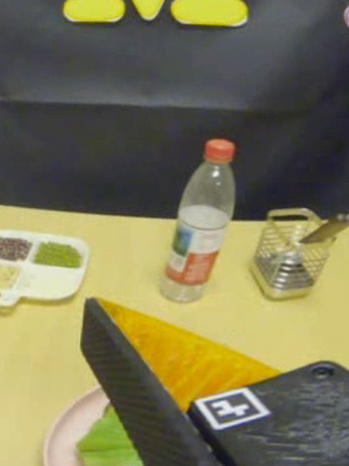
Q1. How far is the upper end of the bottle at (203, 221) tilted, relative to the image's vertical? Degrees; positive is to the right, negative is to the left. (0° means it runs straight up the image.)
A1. 15

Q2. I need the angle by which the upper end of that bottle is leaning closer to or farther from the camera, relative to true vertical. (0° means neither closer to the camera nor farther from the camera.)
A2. 6 degrees farther from the camera

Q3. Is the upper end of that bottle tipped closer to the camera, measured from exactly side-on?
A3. yes

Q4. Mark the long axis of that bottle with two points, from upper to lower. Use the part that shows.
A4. (221, 139) and (177, 301)

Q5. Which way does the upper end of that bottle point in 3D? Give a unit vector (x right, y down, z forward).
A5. [0.18, -0.90, -0.39]

